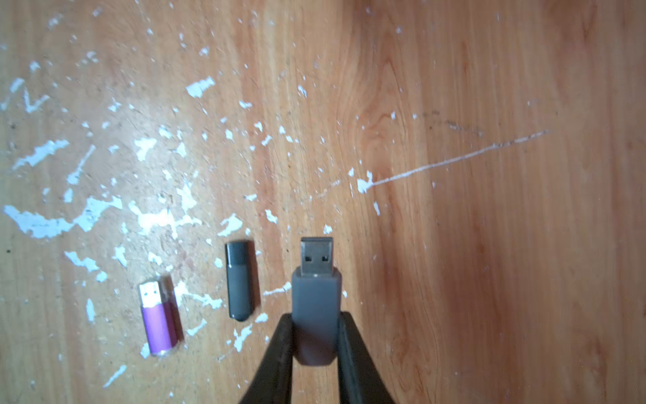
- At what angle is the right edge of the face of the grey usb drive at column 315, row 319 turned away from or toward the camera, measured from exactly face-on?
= Away by 3°.
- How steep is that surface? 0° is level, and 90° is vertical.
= 10°.
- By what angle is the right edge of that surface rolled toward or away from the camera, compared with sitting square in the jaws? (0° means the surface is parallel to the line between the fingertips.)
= Away by 3°.
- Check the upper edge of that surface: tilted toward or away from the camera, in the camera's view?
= Toward.
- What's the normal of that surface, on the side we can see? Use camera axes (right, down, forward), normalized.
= x=0.07, y=0.19, z=-0.98
